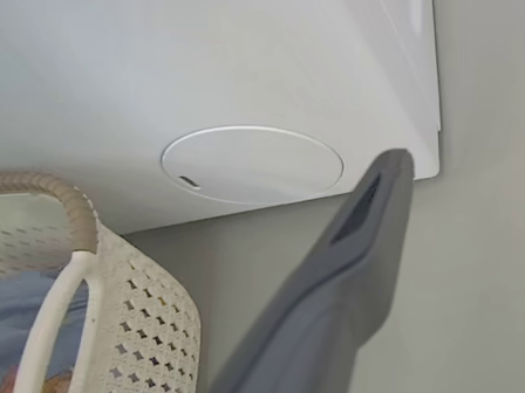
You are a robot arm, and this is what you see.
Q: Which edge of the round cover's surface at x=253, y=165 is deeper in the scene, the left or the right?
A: The left edge.
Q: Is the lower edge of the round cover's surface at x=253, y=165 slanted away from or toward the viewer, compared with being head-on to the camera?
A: Away from the viewer.
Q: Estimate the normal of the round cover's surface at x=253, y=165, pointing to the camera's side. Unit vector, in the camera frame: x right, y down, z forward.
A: x=-0.08, y=0.91, z=-0.40
